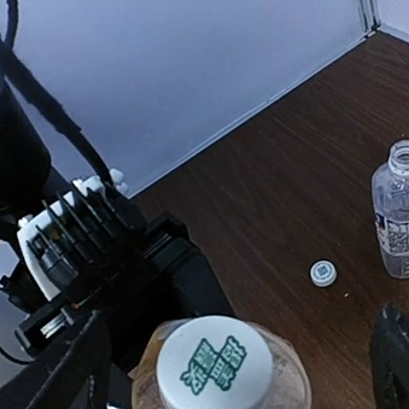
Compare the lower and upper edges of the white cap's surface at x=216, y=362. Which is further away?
The upper edge.

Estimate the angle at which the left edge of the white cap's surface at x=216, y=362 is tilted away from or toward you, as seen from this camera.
Away from me by 3 deg.

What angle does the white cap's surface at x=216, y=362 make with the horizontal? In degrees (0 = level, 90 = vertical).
19 deg.

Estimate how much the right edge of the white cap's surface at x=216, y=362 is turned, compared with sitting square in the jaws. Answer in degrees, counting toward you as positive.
0

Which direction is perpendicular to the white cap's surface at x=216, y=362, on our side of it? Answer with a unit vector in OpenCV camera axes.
x=-0.08, y=-0.53, z=-0.84

